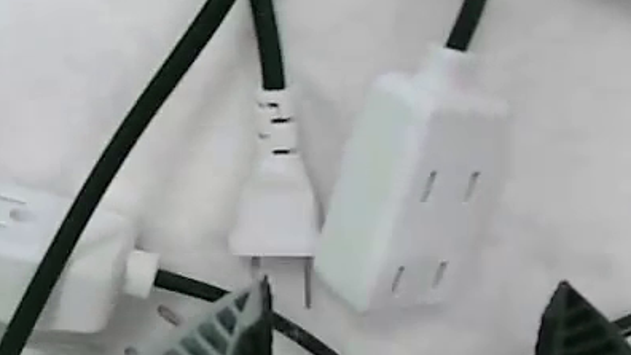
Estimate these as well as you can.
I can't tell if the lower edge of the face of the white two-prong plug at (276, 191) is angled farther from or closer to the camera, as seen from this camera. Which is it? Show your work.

Normal (right, down, forward): (0.06, 0.39, -0.92)
Result: farther from the camera

